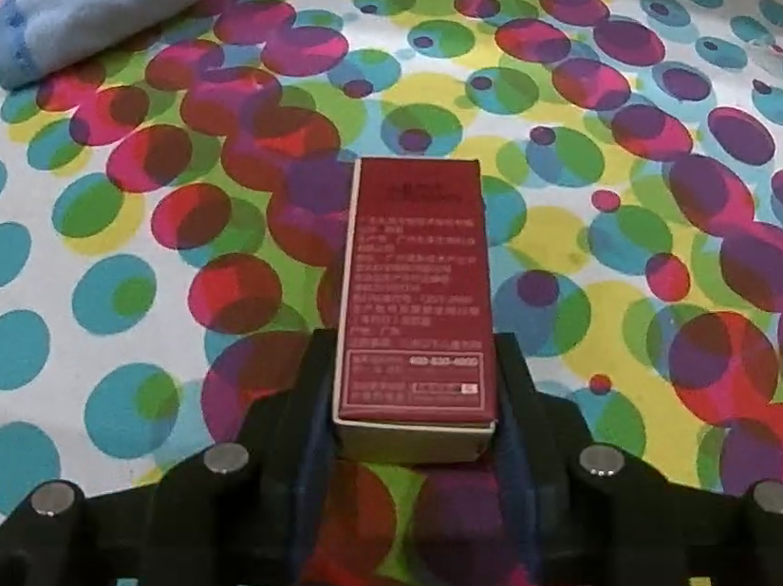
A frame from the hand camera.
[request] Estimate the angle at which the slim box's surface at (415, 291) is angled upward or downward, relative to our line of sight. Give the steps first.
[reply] Normal (right, down, forward): x=-0.01, y=-0.50, z=-0.87
Result: upward by 30°
